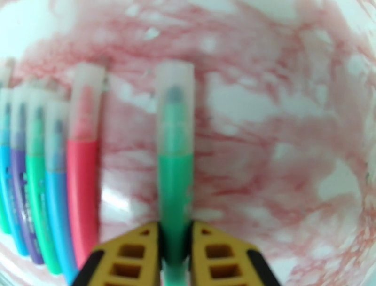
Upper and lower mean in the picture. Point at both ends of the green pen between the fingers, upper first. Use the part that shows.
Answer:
(176, 60) and (174, 285)
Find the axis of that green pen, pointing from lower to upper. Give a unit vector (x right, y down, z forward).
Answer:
x=0.01, y=-1.00, z=-0.07
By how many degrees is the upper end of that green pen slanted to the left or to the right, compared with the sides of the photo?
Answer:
1 degree right
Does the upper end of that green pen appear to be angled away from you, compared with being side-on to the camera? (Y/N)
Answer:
N
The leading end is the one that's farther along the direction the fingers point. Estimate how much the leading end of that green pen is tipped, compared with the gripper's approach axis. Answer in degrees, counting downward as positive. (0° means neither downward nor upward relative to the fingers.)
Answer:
-65
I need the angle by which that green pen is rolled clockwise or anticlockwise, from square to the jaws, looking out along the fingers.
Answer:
1 degree clockwise
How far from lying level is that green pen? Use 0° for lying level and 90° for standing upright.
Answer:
4 degrees
